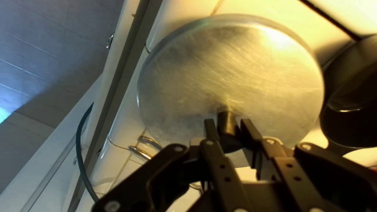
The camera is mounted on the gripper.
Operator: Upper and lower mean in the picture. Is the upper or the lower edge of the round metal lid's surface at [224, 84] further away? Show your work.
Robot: Normal (right, down, forward): (-0.10, 0.60, -0.80)
Result: The lower edge
